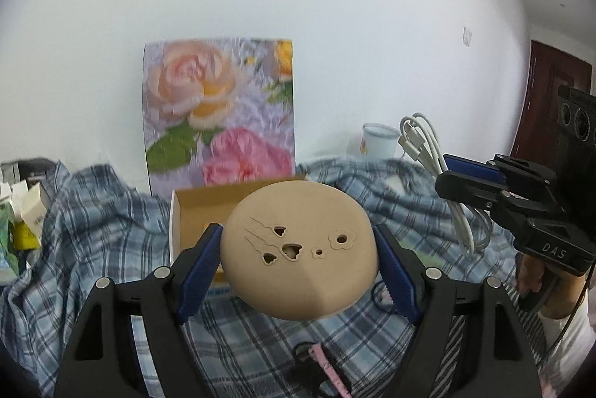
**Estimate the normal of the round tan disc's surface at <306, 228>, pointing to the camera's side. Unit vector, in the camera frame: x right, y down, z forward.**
[0.03, -0.65, -0.76]

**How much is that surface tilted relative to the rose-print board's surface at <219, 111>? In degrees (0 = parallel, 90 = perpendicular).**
61°.

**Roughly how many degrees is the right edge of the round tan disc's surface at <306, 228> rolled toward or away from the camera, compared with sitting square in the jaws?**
Away by 1°.

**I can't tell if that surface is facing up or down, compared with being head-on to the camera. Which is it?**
Up.

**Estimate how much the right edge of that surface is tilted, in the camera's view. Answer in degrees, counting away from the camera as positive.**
4

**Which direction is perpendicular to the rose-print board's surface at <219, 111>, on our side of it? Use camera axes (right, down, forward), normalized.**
[0.39, 0.29, -0.87]

